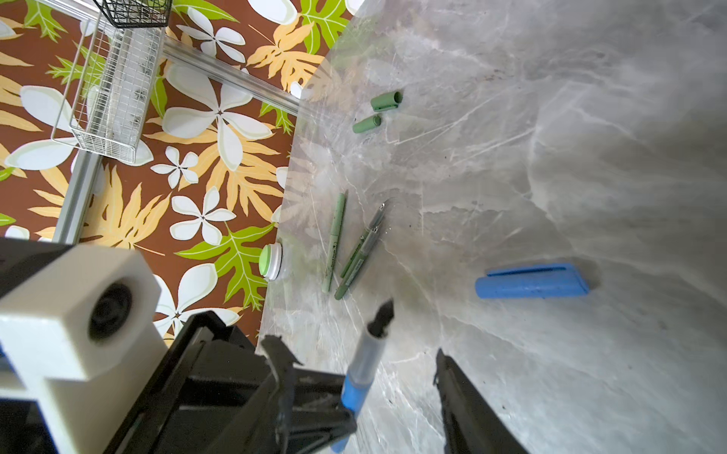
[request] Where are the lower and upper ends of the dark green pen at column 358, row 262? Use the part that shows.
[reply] column 336, row 299 and column 378, row 226
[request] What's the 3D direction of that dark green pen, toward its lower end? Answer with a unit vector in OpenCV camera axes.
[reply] x=-0.46, y=0.78, z=0.42
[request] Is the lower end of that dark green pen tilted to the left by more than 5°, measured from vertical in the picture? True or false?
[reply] True.
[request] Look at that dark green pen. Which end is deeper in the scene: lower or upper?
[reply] Lower.
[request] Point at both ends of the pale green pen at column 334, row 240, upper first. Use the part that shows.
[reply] column 342, row 189 and column 325, row 292
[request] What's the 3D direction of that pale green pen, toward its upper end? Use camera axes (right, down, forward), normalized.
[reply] x=0.17, y=-0.98, z=0.00
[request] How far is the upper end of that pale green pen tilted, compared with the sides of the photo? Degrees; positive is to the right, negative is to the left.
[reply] 9
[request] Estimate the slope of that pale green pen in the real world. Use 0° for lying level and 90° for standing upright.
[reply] 2°.
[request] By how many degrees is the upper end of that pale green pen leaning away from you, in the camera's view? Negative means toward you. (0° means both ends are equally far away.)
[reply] -4
